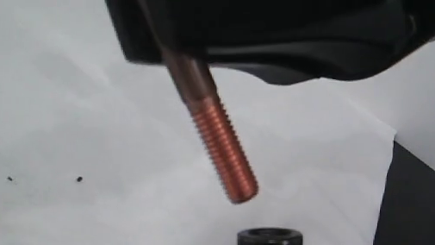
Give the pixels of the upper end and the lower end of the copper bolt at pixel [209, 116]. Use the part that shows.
[166, 23] and [247, 200]
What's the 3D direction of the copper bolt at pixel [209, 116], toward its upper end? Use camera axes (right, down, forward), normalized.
x=-0.41, y=-0.91, z=-0.03
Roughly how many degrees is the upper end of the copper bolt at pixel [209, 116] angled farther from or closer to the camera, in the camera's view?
0°
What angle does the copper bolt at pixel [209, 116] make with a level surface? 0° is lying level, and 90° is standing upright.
30°
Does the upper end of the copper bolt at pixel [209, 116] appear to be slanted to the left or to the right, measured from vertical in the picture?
left
